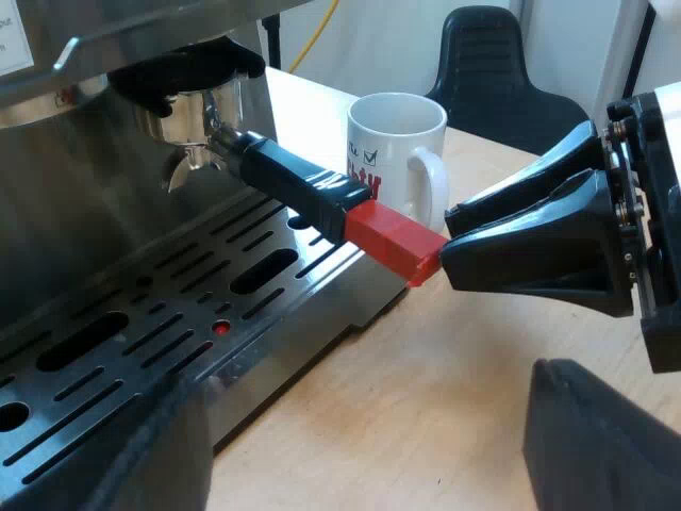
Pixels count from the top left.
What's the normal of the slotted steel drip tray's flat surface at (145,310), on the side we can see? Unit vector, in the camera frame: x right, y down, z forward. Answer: x=0.01, y=-0.80, z=-0.60
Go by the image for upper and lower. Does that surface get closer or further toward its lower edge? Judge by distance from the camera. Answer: Closer.
